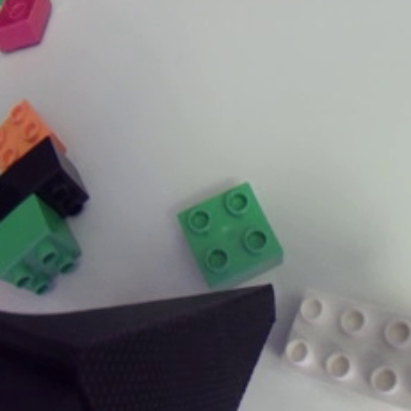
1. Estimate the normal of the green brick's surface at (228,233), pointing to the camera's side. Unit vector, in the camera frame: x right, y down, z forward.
[-0.17, -0.35, -0.92]
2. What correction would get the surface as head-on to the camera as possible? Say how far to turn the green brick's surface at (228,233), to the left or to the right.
turn it 7° right
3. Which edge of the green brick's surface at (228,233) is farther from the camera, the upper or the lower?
upper
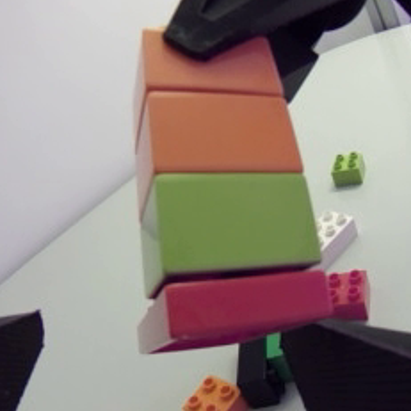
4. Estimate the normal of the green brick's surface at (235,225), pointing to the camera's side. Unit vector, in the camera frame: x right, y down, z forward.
[0.20, -0.36, -0.91]
